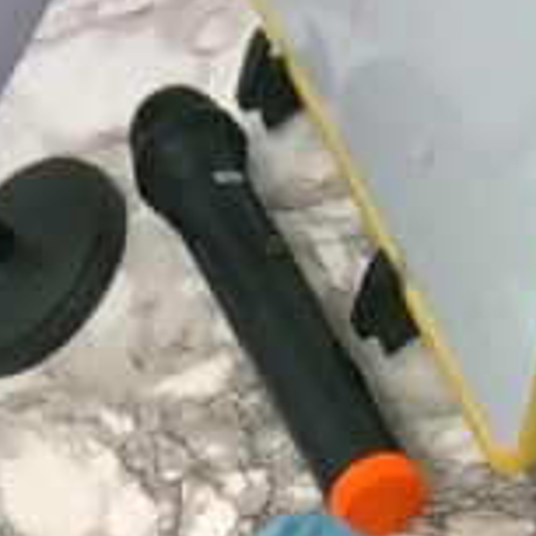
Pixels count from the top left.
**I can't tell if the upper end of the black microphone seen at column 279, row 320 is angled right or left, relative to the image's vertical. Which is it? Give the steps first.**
Ends: upper column 154, row 94; lower column 394, row 530
Result: left

